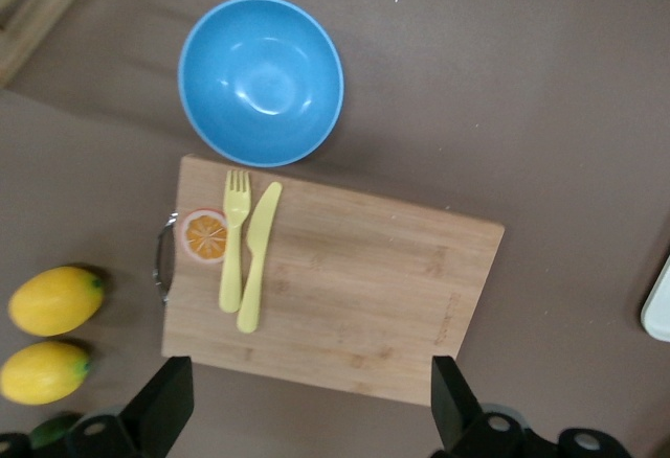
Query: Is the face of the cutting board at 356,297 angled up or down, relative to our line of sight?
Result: down
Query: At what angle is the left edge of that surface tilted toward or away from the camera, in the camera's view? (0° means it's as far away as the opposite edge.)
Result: 3° toward the camera
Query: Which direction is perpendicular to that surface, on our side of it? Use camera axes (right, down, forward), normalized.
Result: (-0.01, 0.35, -0.94)
